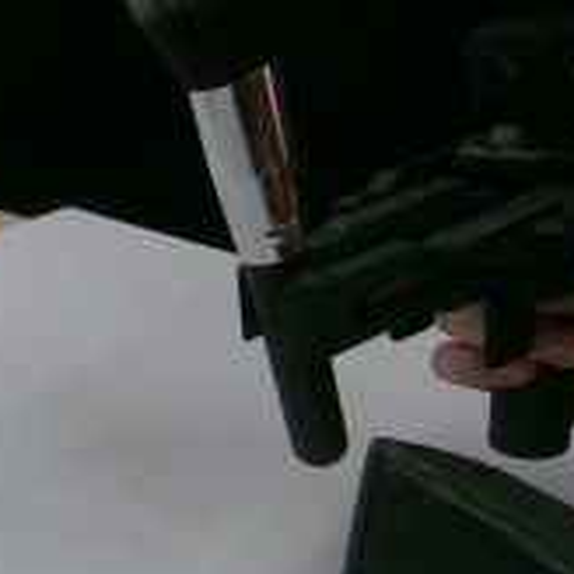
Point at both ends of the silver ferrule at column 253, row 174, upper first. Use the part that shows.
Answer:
column 229, row 80 and column 275, row 264
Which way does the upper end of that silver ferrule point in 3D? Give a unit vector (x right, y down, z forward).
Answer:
x=-0.21, y=-0.82, z=-0.53
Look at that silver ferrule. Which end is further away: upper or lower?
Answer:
the lower end
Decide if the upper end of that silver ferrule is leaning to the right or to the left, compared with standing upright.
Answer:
left
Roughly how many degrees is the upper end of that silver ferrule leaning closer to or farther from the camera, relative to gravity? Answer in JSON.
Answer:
{"direction": "closer", "degrees": 15}
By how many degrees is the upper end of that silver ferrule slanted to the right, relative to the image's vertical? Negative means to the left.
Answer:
-14
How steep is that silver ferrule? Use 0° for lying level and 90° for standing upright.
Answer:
62 degrees
